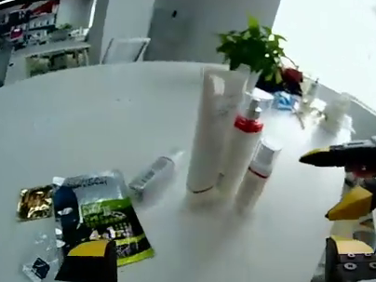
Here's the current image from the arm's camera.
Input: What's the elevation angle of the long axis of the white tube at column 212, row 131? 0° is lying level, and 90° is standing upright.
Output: 87°
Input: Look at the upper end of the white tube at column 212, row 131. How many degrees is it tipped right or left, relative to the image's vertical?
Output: 13° right
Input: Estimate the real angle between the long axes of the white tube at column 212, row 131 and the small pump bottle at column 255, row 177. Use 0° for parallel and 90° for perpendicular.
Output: 2°
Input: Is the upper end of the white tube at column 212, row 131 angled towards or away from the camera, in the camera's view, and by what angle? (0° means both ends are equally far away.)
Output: 28° towards
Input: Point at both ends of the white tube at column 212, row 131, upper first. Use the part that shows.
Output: column 227, row 69 and column 197, row 194
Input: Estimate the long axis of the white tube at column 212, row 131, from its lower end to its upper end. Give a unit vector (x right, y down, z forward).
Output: [0.14, -0.87, -0.48]
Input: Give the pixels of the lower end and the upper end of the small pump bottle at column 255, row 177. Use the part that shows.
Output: column 238, row 212 and column 271, row 142
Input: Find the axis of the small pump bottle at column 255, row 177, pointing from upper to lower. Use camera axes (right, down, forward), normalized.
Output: [-0.17, 0.85, 0.50]
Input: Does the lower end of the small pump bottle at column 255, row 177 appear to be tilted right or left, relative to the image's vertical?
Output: left
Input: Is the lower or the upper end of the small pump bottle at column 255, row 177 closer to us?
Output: upper
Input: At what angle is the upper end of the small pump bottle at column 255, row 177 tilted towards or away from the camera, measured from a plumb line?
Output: 1° away
